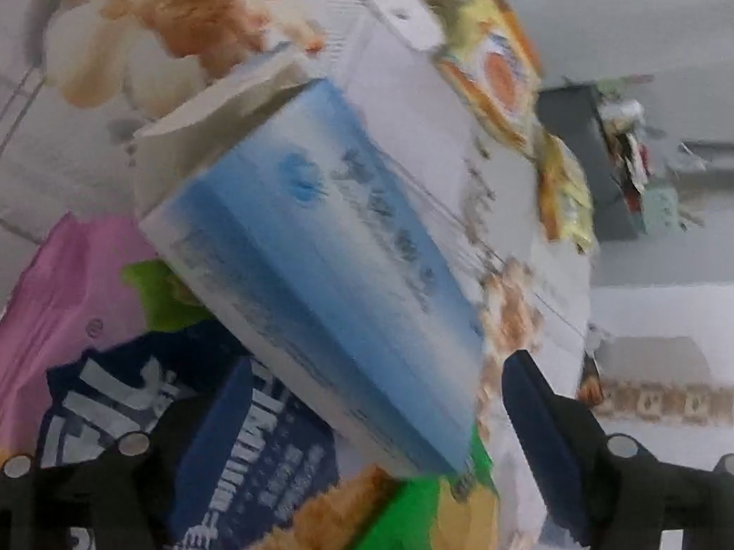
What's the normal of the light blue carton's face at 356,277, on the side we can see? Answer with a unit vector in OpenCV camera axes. (0.76, -0.17, -0.63)
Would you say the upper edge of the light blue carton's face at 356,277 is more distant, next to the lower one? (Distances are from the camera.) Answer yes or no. yes
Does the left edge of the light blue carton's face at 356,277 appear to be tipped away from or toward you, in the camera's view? toward
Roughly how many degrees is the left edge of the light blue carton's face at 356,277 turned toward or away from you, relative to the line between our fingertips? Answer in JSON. {"direction": "toward", "degrees": 49}
